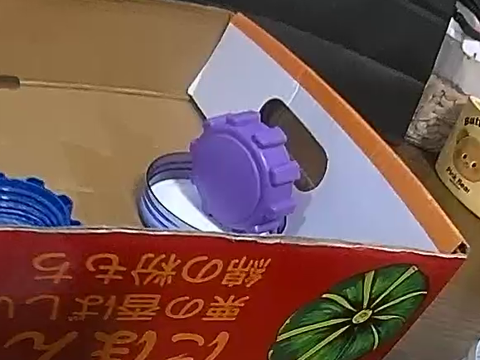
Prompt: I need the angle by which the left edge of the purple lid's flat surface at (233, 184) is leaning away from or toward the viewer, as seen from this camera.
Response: 43 degrees away from the viewer

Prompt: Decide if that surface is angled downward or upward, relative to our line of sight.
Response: Downward

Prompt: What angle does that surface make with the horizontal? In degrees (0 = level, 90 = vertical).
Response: 88 degrees

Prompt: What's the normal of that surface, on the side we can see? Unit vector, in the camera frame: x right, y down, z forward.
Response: x=-0.65, y=0.20, z=-0.73

